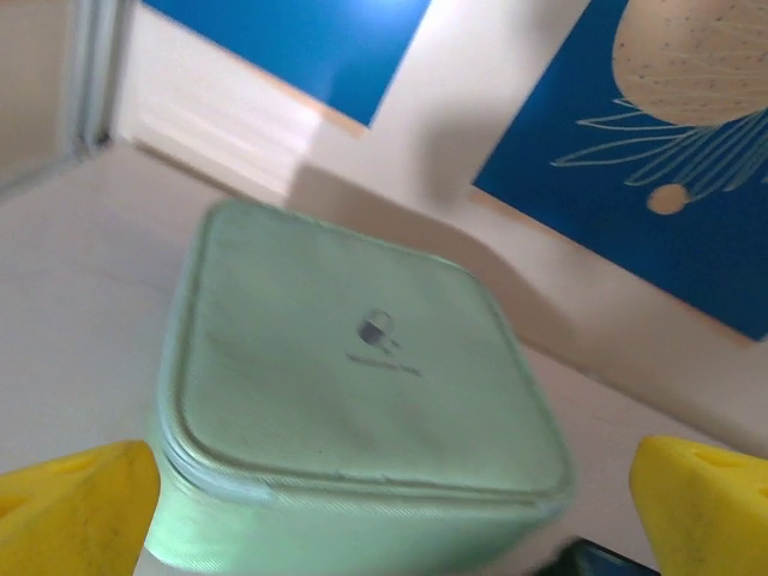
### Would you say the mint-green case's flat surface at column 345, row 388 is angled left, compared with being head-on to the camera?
no

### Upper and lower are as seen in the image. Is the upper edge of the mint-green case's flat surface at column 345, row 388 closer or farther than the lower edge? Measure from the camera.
farther

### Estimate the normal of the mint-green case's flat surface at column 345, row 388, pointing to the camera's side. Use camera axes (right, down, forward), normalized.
[0.46, -0.71, -0.54]

